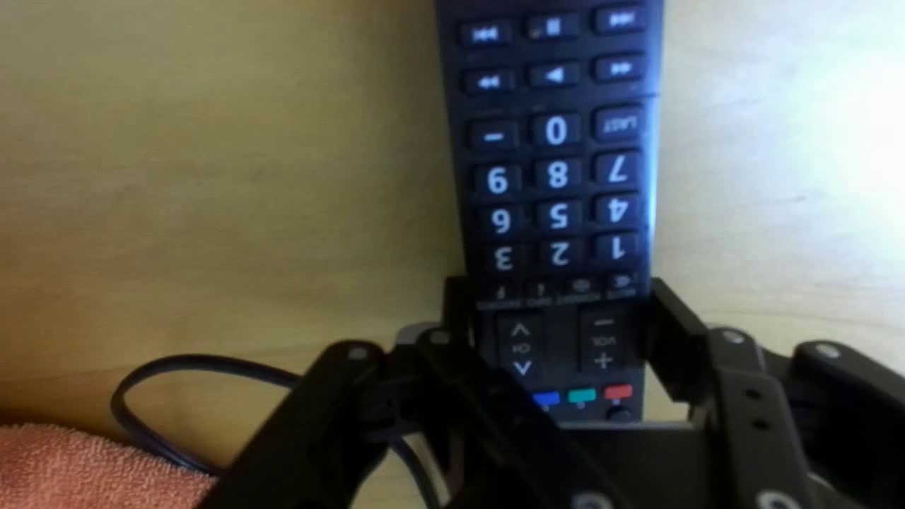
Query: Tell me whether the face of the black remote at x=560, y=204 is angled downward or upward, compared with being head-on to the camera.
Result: Down
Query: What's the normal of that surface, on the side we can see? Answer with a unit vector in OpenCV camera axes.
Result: (-0.03, 0.36, -0.93)
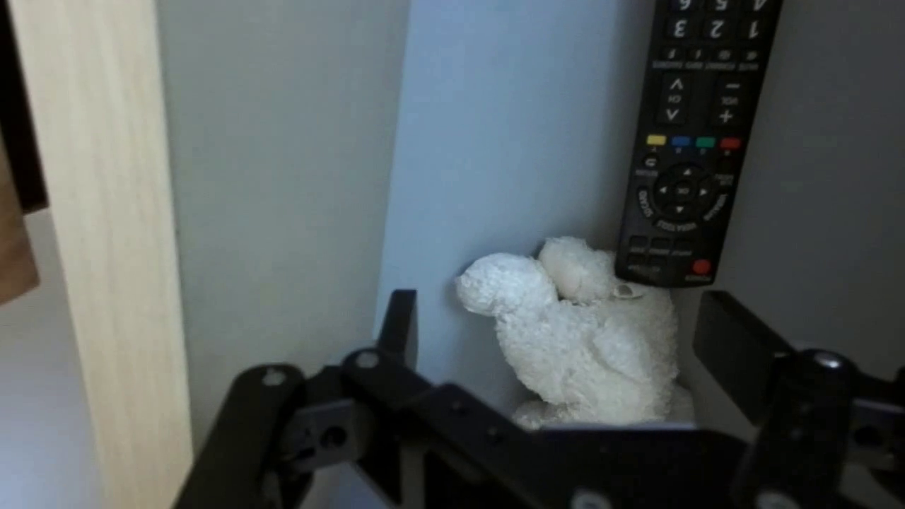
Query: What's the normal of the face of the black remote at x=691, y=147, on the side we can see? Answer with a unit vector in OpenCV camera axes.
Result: (-0.16, 0.36, -0.92)
